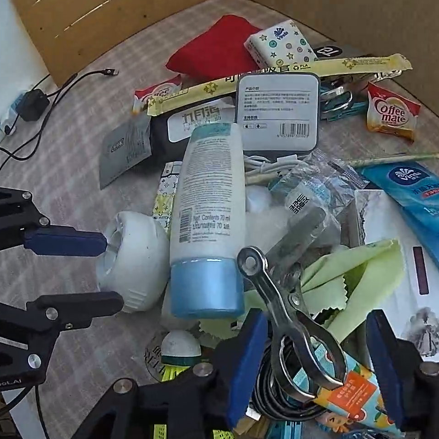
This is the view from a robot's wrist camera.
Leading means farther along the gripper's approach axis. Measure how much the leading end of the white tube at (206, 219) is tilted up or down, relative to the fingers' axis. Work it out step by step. Ends: upper (217, 121); lower (205, 318)
Axis, lower to upper (right, down, forward): [0.03, -0.88, 0.48]
Fingers: [0.33, -0.18, 0.93]
Result: 52 deg up
